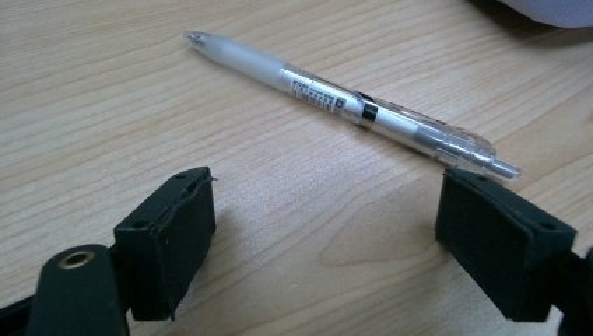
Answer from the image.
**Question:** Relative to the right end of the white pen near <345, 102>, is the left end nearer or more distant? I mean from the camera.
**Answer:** more distant

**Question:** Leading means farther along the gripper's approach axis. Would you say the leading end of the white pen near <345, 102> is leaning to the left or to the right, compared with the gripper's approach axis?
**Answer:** to the left

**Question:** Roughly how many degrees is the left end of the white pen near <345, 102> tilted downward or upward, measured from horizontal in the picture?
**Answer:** 23 degrees upward

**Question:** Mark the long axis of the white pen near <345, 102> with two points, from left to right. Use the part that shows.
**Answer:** <185, 36> and <517, 174>

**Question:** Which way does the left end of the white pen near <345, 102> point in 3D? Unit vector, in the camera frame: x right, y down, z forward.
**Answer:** [-0.87, -0.43, 0.24]

